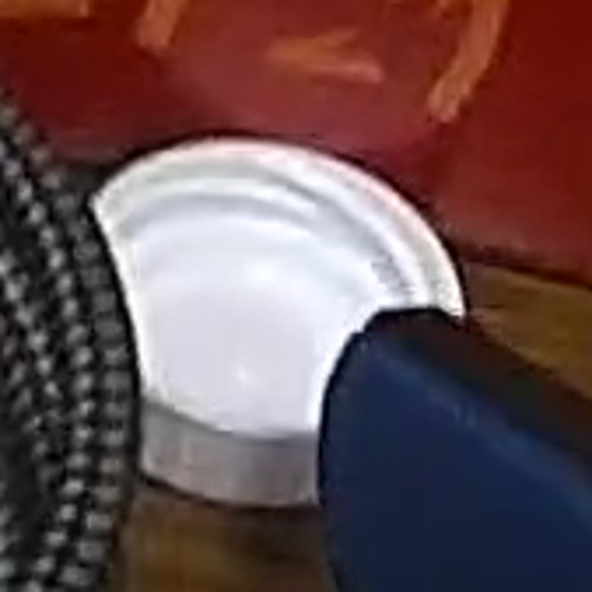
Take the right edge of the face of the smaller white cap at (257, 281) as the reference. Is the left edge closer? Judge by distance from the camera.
Yep.
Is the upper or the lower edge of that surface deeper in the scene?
The upper edge.
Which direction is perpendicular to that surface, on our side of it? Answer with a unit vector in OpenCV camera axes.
x=0.18, y=-0.62, z=-0.77
